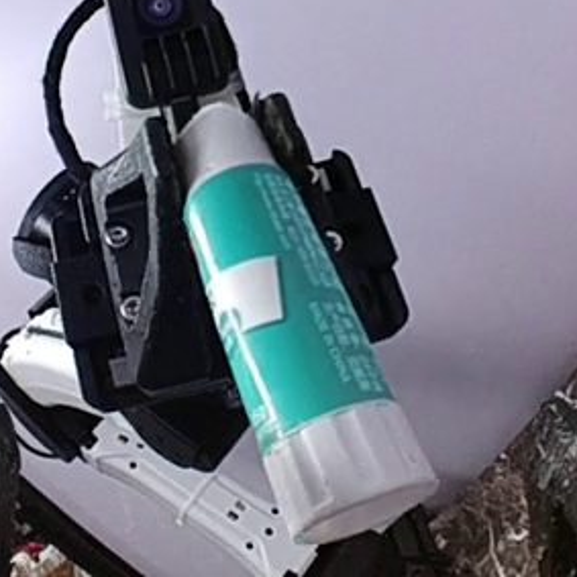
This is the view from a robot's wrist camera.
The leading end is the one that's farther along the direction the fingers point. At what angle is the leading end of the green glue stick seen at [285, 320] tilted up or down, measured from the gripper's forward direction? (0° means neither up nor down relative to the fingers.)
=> Up by 16 degrees
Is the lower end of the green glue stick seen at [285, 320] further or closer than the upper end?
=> Closer
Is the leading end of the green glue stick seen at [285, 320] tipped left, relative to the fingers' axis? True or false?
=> True
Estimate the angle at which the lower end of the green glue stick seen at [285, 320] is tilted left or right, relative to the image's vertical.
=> Right by 22 degrees
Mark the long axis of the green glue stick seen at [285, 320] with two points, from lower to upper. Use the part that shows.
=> [372, 532] and [203, 107]
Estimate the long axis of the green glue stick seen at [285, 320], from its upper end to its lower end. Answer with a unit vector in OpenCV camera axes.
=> x=0.33, y=0.80, z=-0.50
